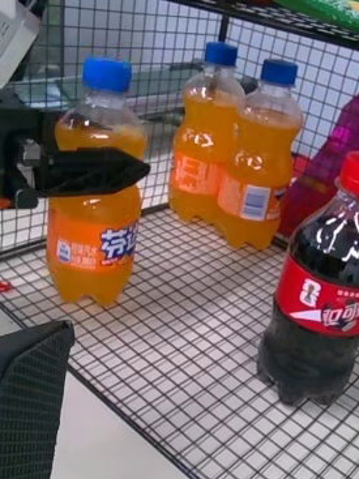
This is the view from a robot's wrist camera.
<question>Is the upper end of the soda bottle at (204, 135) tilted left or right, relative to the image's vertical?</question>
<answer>right</answer>
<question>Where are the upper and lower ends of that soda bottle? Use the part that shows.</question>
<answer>(224, 42) and (186, 220)</answer>
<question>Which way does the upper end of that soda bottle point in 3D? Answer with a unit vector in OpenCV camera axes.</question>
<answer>[0.20, -0.94, -0.28]</answer>
